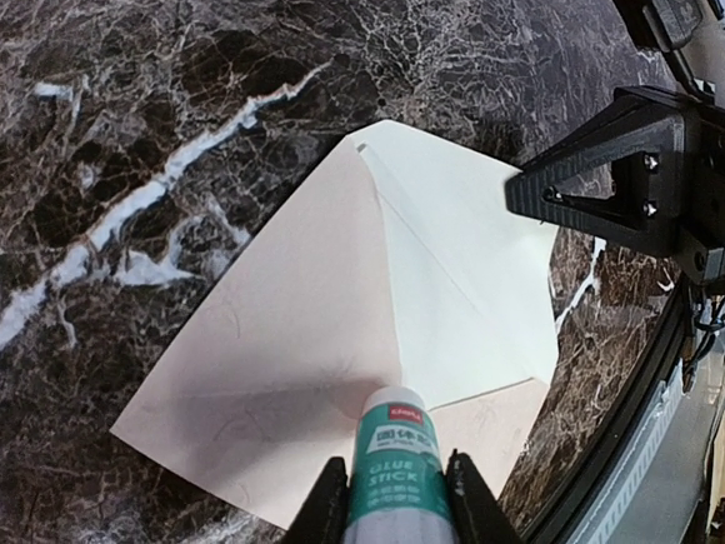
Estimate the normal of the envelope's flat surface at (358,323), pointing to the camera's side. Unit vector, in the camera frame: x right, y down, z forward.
[0.55, 0.00, -0.84]
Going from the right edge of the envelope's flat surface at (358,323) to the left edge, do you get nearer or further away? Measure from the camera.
nearer
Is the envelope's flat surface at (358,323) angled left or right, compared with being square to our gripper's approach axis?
right
